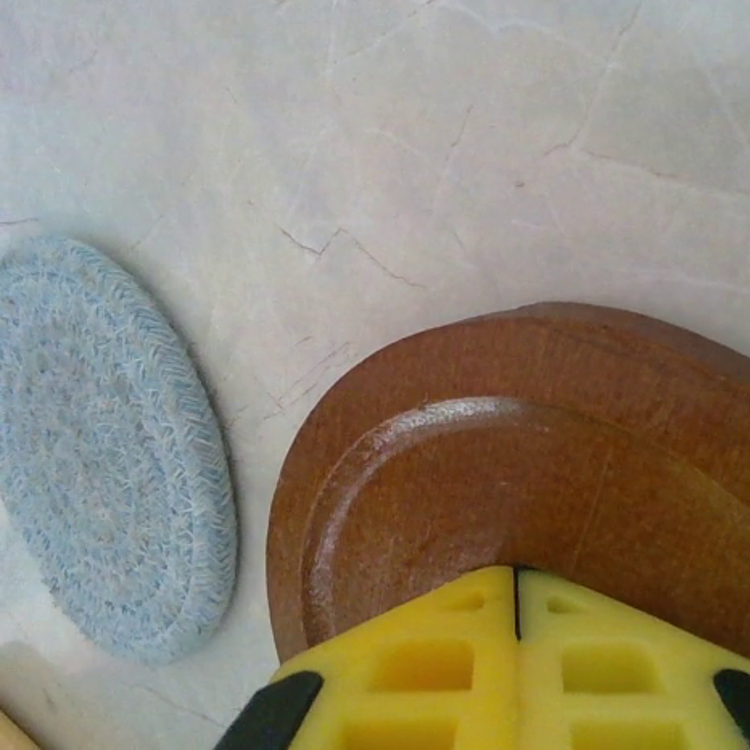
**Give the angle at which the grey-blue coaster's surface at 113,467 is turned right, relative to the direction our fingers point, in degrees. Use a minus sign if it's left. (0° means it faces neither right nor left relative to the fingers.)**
-30

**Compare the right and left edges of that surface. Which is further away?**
left

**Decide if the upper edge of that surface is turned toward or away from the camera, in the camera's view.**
toward

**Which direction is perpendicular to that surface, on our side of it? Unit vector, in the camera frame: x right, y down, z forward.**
(-0.66, 0.21, -0.72)

